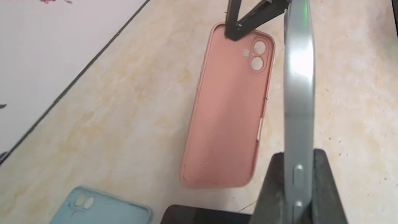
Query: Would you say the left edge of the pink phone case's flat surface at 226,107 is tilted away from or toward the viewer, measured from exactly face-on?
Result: toward the viewer
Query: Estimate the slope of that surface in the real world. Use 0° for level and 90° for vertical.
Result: 53°
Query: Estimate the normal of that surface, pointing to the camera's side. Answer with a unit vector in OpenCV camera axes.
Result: [0.23, 0.03, -0.97]
